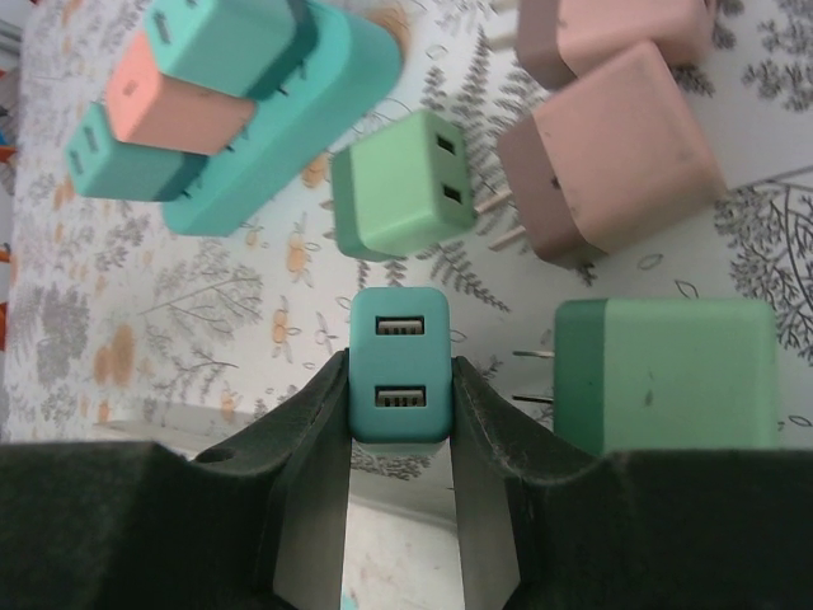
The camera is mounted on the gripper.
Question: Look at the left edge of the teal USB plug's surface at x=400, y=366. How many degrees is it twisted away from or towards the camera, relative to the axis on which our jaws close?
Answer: 0 degrees

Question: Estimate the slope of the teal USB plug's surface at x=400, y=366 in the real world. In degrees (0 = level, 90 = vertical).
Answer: 41 degrees

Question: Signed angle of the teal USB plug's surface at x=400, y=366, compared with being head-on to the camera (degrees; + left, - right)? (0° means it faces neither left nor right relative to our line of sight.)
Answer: 1

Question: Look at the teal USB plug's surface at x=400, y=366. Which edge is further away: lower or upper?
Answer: upper

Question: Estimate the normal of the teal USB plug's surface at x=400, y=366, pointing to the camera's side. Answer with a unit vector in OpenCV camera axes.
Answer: [-0.01, -0.27, -0.96]

